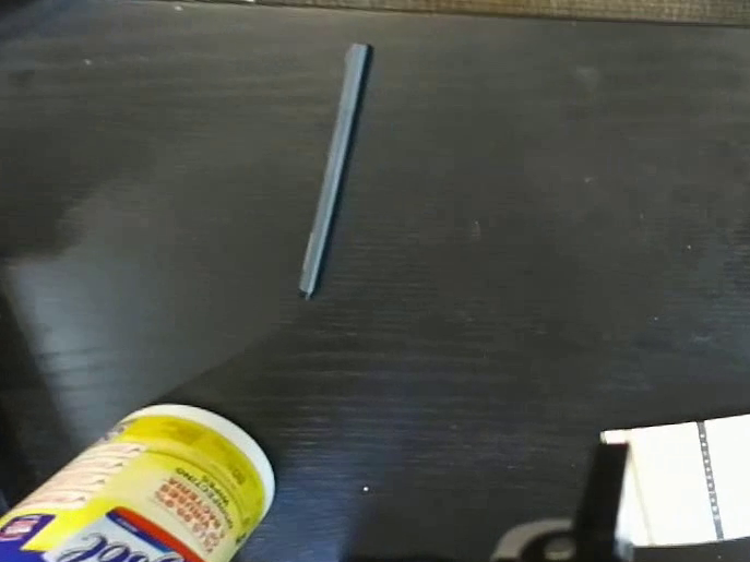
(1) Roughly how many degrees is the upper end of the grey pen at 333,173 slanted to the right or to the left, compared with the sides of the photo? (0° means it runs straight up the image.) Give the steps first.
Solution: Ends: upper 362,43; lower 306,297
Result: 13 degrees right.
